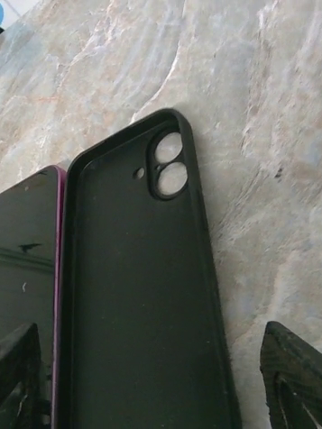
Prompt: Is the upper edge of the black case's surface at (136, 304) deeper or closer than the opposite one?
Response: Deeper.

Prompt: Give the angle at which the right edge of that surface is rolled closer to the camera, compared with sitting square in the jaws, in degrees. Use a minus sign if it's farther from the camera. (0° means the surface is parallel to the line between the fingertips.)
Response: 32

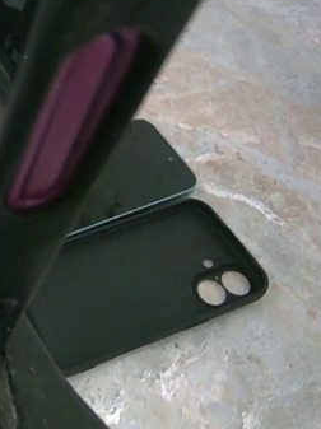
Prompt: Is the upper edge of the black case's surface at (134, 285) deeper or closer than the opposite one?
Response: Deeper.

